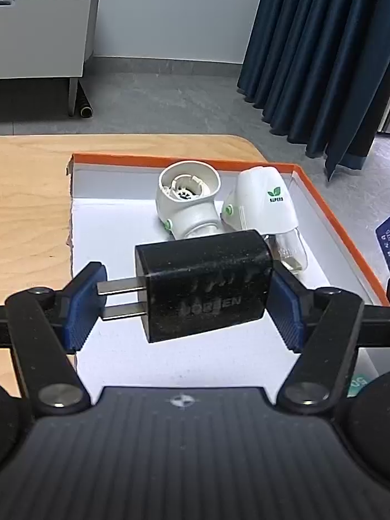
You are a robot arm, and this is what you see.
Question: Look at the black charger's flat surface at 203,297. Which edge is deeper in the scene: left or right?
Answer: Right.

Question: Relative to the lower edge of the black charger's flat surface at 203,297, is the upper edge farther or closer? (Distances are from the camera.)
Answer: Closer.

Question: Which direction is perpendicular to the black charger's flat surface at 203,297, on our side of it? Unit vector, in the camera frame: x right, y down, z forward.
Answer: x=0.26, y=0.51, z=-0.82

